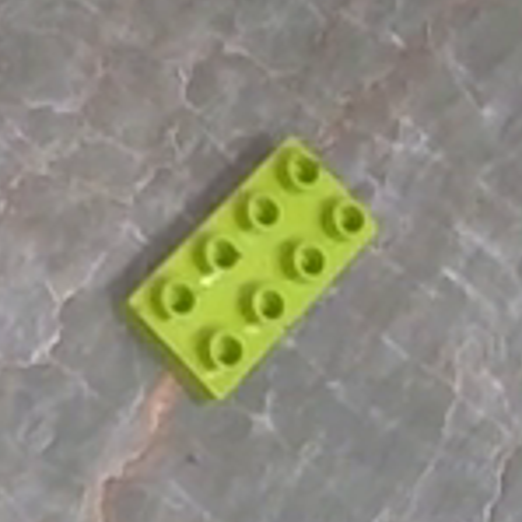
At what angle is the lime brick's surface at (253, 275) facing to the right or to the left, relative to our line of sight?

Right by 26°.

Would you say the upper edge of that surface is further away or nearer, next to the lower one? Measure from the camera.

Further away.

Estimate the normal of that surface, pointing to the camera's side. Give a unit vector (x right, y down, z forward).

x=0.43, y=-0.29, z=-0.86

